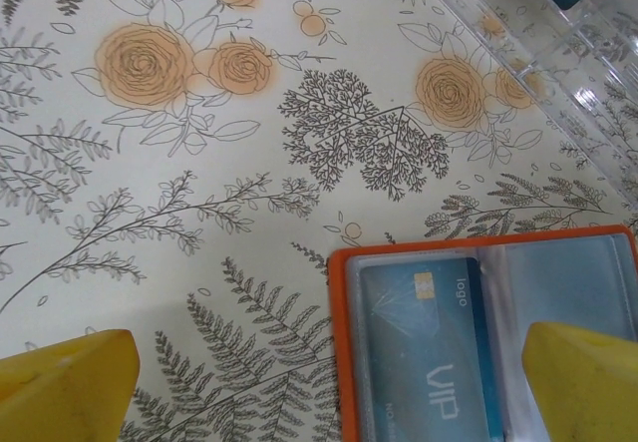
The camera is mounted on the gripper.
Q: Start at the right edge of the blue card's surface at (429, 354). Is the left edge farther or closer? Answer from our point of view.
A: Closer.
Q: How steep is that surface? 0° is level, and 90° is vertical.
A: 4°.
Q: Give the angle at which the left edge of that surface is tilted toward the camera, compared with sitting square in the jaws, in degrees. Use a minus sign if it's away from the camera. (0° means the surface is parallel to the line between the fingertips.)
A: 9
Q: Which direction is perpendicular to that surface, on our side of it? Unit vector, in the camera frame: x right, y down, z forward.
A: (0.13, -0.15, -0.98)
